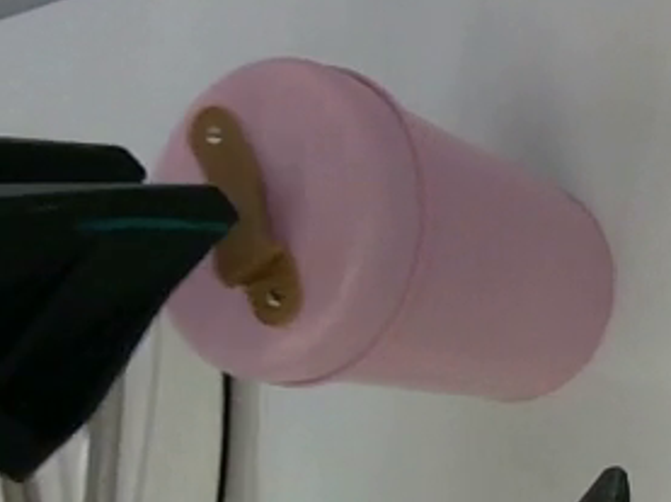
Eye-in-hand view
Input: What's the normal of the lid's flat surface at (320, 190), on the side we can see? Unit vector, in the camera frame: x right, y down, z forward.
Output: (-0.57, -0.26, -0.78)
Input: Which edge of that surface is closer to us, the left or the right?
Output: Right
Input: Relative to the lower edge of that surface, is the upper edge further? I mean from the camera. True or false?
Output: True
